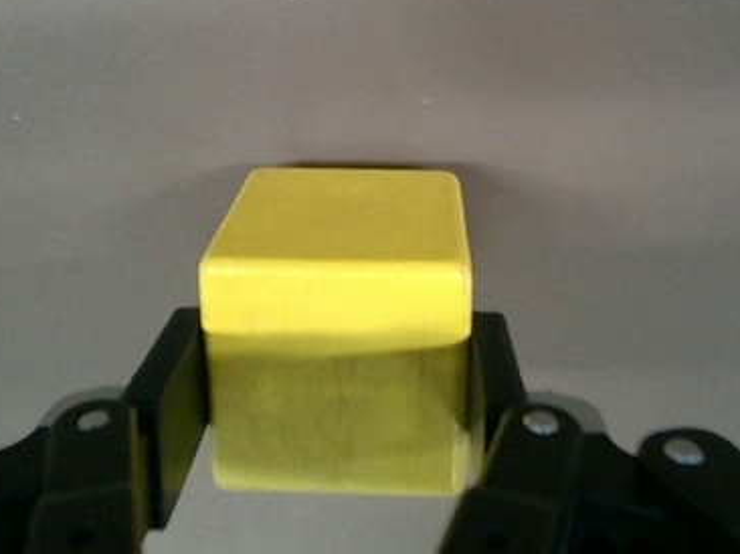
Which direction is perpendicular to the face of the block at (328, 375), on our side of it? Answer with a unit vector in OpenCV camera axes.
x=-0.08, y=0.44, z=-0.90
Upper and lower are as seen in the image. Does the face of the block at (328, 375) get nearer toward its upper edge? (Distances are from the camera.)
yep
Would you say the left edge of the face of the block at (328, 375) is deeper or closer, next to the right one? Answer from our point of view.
deeper
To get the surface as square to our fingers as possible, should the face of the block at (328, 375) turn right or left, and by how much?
turn it 3 degrees right
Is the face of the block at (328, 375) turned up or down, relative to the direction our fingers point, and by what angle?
5 degrees down
